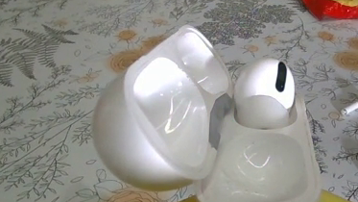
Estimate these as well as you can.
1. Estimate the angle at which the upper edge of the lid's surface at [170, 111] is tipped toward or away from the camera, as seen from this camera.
Away by 28°.
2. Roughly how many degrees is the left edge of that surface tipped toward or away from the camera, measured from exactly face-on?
Toward by 32°.
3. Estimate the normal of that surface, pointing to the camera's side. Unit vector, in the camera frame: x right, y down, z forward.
x=0.50, y=-0.42, z=-0.76
